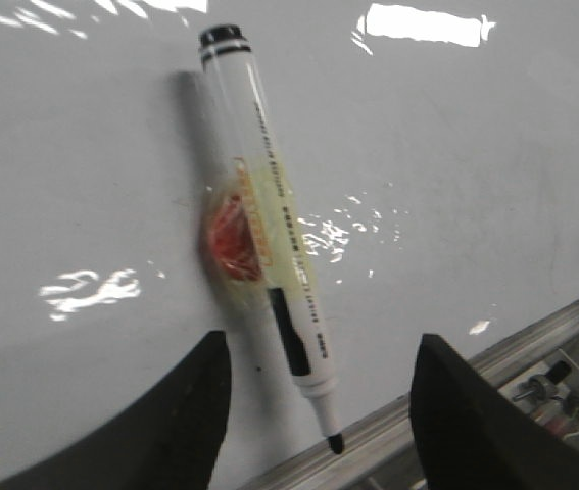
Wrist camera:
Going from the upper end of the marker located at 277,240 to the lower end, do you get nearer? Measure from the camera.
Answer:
no
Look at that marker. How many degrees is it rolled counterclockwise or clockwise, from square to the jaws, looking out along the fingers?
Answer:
counterclockwise by 18°
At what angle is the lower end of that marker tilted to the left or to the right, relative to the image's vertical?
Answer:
to the right by 16°
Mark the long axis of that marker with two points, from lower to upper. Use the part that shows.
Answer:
337,454 and 216,26
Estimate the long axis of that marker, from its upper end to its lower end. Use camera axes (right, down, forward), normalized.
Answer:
x=0.27, y=0.95, z=0.15
